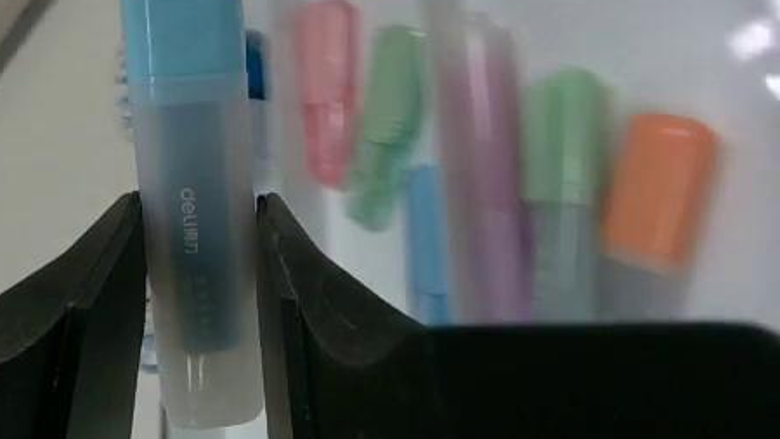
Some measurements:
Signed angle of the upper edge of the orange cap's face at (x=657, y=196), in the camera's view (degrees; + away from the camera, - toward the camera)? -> 0
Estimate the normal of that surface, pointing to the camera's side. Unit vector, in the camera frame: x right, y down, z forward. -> x=-0.43, y=0.03, z=-0.90
